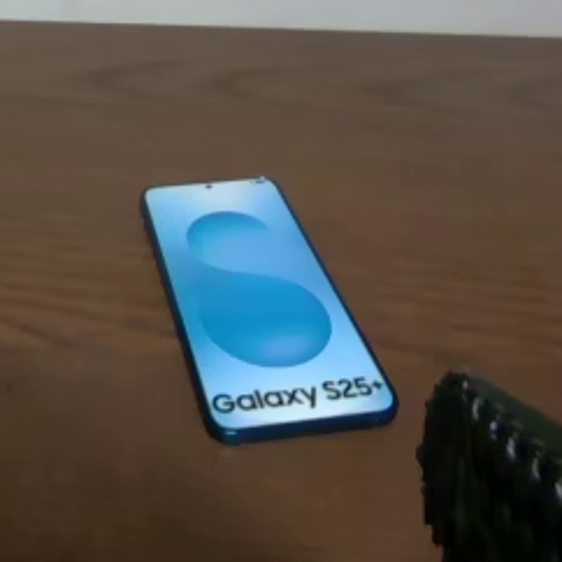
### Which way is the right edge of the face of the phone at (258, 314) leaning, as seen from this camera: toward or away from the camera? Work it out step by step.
Normal (right, down, forward): x=0.14, y=-0.73, z=-0.67
Result: away

